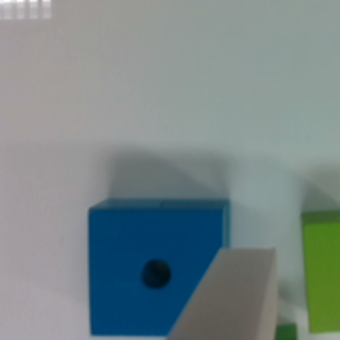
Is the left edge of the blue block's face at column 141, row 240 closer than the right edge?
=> no
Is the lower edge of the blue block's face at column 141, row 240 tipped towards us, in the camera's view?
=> no
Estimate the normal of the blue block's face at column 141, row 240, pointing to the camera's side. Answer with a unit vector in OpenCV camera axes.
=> (-0.23, 0.15, -0.96)
